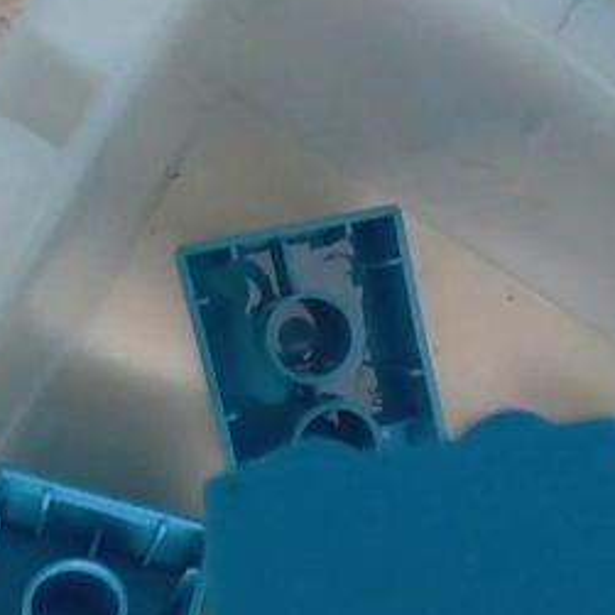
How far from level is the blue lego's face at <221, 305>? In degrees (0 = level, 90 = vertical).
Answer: 2°
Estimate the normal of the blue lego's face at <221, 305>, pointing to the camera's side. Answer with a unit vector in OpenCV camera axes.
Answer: x=0.10, y=-0.01, z=-0.99
